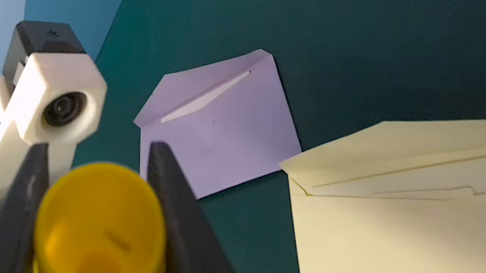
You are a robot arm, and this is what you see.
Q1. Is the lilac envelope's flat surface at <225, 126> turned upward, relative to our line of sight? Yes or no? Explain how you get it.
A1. Normal (right, down, forward): (-0.59, -0.32, -0.74)
Result: Yes

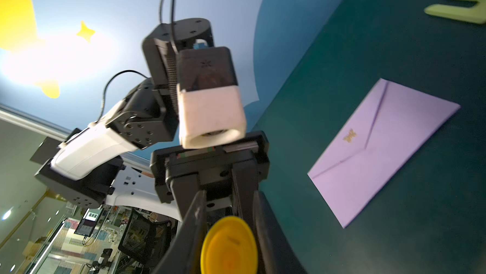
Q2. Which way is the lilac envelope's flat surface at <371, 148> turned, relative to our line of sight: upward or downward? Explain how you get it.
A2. Normal (right, down, forward): (-0.82, -0.37, -0.44)
Result: Up

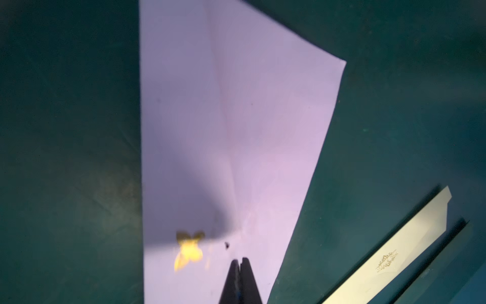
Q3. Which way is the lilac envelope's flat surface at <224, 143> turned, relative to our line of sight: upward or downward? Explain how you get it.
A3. Normal (right, down, forward): (0.31, 0.34, -0.89)
Result: Down

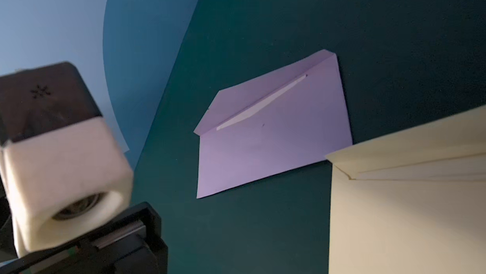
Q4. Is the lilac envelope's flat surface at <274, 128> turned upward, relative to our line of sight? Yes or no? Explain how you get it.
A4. Normal (right, down, forward): (-0.68, -0.33, -0.65)
Result: Yes

